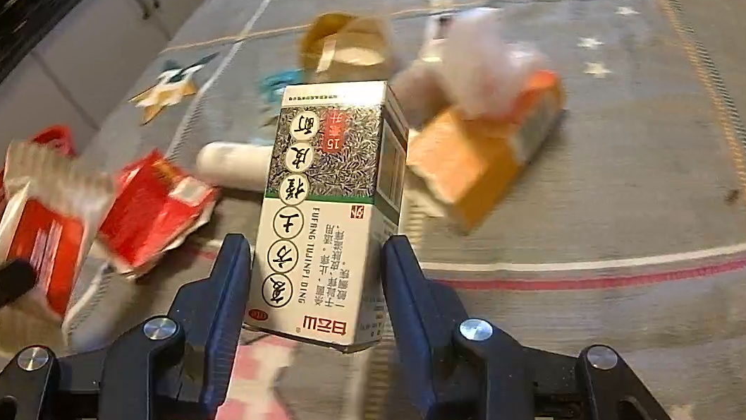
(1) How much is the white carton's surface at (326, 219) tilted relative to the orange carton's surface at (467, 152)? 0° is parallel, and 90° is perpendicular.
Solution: 18 deg.
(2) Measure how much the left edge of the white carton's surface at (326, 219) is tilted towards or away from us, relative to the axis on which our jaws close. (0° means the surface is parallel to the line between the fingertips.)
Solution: Away from us by 22 deg.
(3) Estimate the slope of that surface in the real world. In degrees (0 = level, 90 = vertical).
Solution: 21 deg.
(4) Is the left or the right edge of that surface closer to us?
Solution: The right edge.
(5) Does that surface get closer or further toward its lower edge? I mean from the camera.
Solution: Closer.
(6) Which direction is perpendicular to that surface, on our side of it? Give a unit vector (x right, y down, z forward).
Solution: x=-0.25, y=-0.22, z=-0.94
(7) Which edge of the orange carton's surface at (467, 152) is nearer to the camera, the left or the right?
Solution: The right edge.
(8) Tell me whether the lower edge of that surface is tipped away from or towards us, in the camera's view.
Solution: Towards us.
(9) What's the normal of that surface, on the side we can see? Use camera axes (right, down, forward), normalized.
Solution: x=-0.31, y=-0.50, z=-0.81
